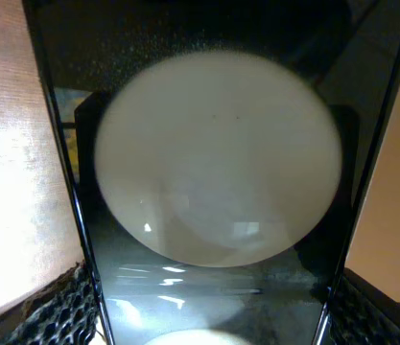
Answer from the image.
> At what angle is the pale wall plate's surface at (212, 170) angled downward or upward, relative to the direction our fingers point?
up by 2 degrees
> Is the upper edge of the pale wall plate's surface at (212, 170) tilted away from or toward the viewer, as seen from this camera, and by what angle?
toward by 23 degrees
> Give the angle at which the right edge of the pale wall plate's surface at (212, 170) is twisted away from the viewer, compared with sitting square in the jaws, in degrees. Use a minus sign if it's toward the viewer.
-1
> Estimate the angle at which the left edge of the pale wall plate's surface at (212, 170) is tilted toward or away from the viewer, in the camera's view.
away by 2 degrees
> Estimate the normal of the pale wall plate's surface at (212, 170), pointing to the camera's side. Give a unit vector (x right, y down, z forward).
(-0.07, 0.40, -0.91)
